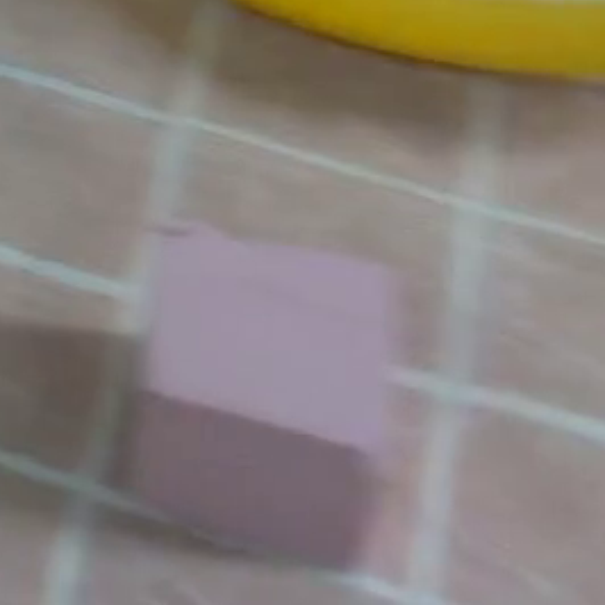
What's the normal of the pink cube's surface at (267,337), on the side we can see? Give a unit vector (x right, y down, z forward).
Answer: (0.17, -0.60, -0.78)
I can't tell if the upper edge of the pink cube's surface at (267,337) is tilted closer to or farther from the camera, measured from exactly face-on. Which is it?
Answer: Farther from the camera
